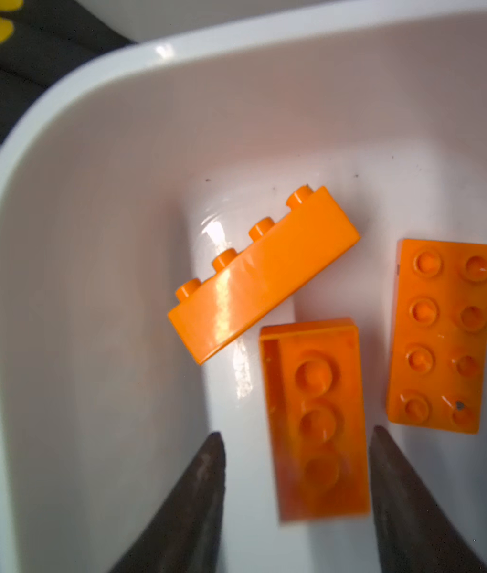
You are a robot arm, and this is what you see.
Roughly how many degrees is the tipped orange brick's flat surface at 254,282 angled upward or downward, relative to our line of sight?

6 degrees down

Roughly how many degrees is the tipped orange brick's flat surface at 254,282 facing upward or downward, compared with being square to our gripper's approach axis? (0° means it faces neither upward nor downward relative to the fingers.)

24 degrees up

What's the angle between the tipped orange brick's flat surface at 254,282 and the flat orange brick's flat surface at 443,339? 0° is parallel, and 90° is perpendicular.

0 degrees

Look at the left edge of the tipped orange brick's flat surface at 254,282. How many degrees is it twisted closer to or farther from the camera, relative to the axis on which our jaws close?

9 degrees farther

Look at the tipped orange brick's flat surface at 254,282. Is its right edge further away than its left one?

no

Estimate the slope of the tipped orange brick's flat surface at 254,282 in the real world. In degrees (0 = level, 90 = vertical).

1 degree

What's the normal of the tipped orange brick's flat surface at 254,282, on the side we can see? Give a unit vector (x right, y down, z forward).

[-0.29, 0.11, -0.95]

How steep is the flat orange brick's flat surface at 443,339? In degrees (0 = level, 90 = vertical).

1 degree

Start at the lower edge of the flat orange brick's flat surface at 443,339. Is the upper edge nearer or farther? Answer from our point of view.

nearer

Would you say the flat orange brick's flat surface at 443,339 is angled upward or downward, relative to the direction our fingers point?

up

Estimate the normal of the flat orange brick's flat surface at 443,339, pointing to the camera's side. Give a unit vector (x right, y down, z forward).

[-0.28, 0.11, -0.95]

